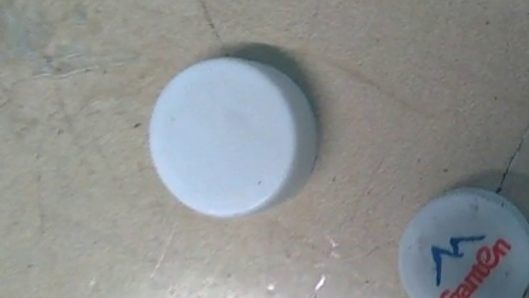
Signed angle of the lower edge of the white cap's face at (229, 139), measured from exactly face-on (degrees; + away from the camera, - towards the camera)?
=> 1
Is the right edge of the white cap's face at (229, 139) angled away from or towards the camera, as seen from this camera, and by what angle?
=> Towards the camera by 28°.
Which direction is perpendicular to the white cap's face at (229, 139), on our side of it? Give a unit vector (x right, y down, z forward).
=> (-0.42, 0.03, -0.91)
